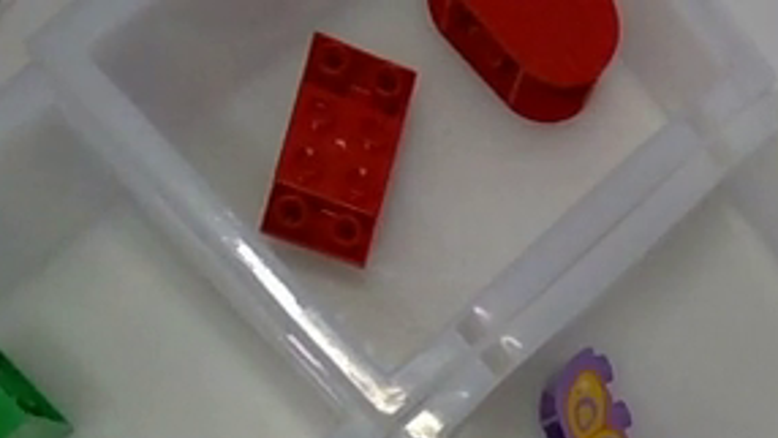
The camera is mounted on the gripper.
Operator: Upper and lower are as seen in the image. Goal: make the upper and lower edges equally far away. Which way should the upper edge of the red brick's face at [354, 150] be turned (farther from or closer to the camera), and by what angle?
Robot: turn it 20 degrees closer to the camera
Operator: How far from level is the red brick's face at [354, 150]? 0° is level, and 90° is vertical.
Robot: 4 degrees
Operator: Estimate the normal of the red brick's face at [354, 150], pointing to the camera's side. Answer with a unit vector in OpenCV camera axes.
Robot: x=0.06, y=-0.29, z=-0.95
